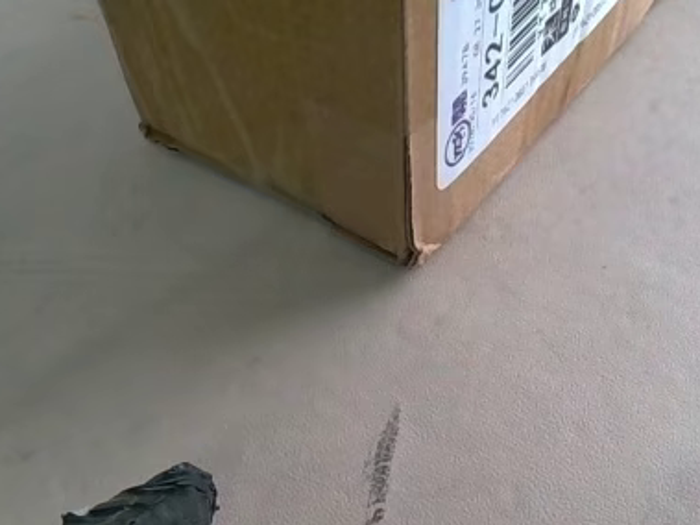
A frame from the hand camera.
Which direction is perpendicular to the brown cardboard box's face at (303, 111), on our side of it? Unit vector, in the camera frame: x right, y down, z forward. (-0.64, 0.58, -0.51)
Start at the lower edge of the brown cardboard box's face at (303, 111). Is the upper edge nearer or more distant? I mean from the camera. nearer
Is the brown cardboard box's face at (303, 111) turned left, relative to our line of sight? yes
